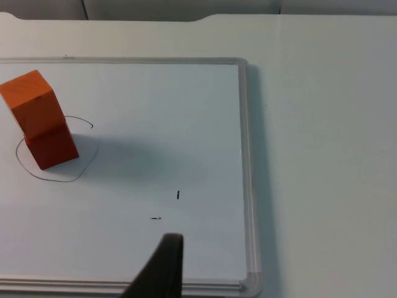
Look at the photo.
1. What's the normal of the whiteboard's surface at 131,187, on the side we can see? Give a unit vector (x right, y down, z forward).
x=-0.03, y=-0.67, z=-0.74
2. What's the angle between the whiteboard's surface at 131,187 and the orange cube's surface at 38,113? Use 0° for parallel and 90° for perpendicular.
87°
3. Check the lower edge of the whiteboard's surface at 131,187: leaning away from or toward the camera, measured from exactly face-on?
toward
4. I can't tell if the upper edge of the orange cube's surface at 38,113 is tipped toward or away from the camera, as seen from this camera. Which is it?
toward
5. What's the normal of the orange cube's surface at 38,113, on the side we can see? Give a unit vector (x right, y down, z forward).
x=0.53, y=0.58, z=-0.62
